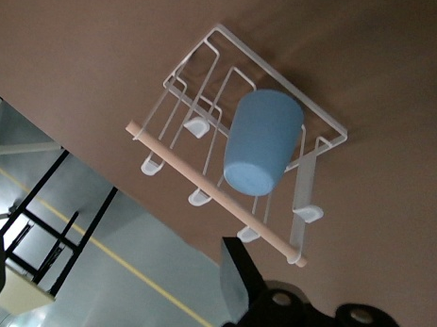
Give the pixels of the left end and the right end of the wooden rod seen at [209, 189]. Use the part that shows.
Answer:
[127, 124] and [305, 264]
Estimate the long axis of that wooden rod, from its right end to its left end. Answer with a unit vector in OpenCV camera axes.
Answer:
x=-0.73, y=-0.59, z=-0.35
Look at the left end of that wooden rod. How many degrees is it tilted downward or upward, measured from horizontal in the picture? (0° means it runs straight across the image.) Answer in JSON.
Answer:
{"direction": "up", "degrees": 38}
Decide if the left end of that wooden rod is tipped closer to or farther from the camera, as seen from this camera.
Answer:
closer
